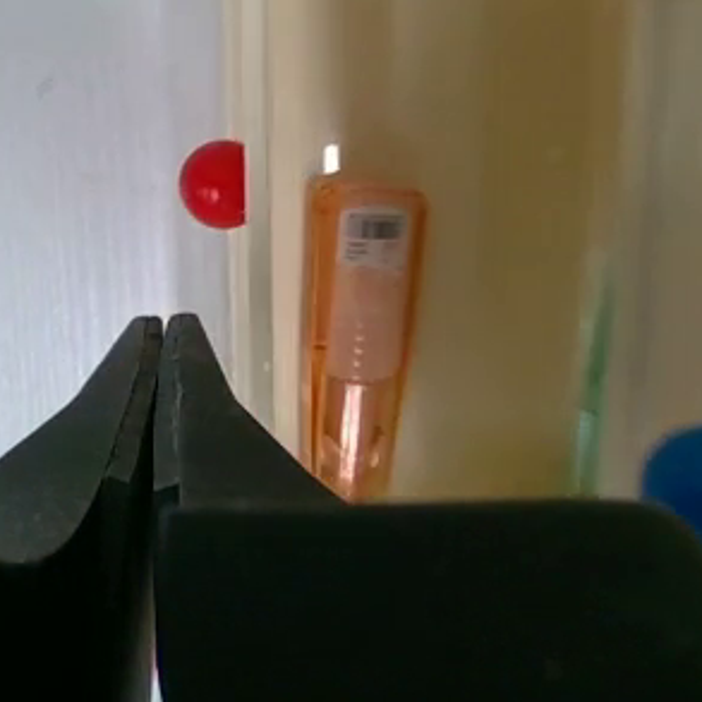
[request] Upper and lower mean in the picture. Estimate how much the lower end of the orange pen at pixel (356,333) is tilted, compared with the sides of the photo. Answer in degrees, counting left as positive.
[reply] 5
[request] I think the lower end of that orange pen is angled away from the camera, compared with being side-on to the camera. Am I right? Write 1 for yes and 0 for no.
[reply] 1
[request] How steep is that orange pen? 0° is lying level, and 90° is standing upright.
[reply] 1°
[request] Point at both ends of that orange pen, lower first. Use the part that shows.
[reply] (342,497) and (369,174)
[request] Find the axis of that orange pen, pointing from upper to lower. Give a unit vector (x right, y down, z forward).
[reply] x=-0.09, y=0.96, z=0.28
